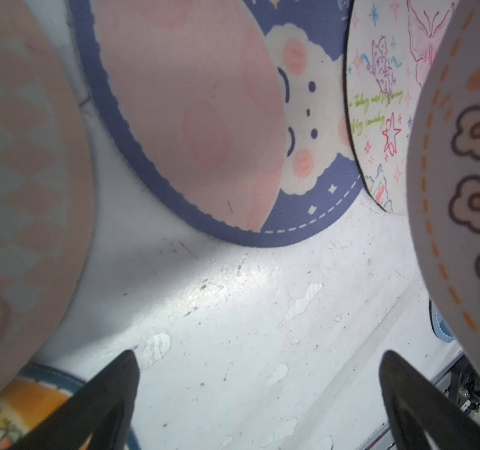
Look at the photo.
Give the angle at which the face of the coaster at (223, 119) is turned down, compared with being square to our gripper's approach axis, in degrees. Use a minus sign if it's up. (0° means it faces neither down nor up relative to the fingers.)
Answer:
-14
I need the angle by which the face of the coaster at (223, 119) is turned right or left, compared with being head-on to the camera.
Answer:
right by 23 deg
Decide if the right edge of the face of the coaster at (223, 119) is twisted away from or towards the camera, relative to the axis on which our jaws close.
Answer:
away from the camera
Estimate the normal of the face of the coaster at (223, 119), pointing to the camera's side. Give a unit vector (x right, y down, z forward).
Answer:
[0.44, 0.19, -0.88]
